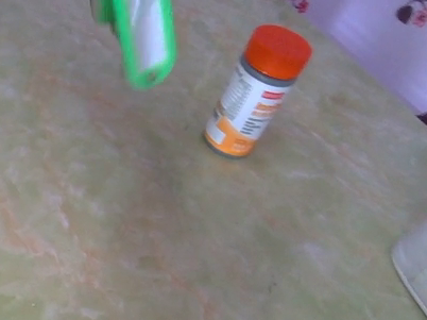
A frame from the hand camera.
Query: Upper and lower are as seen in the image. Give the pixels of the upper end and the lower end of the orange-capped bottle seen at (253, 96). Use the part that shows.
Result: (290, 30) and (220, 153)
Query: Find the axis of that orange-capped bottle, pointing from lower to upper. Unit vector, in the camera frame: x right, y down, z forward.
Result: [0.39, -0.74, -0.55]
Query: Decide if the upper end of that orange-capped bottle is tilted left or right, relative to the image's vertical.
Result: right
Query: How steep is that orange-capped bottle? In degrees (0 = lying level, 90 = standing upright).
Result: 87°
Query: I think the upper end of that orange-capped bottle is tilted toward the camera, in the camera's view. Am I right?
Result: yes
